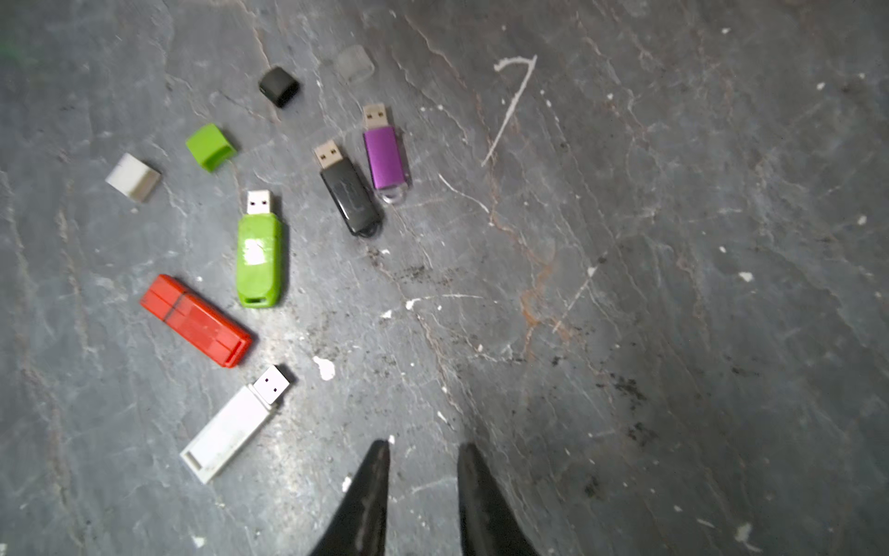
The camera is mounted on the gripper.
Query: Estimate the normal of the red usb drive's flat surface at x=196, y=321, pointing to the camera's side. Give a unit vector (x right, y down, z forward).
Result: [0.04, -0.14, -0.99]
